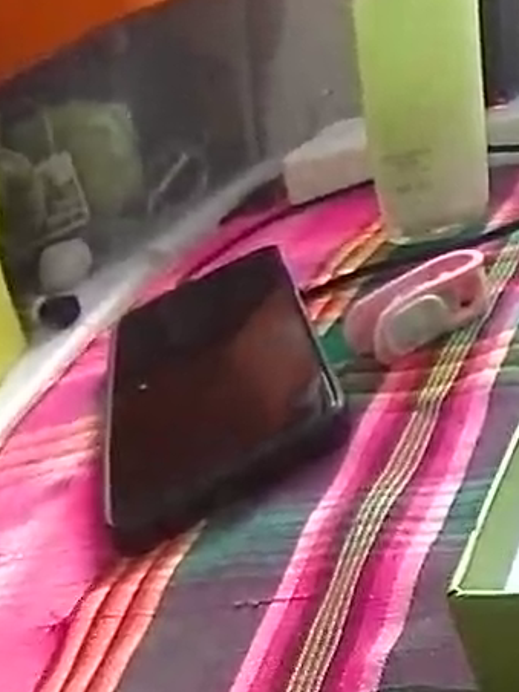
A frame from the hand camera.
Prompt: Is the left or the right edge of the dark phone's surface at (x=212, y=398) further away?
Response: the left edge

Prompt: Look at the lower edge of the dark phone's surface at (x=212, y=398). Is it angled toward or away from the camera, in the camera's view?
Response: toward the camera

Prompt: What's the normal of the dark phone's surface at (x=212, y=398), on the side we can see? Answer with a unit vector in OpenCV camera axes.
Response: x=-0.35, y=-0.84, z=-0.41

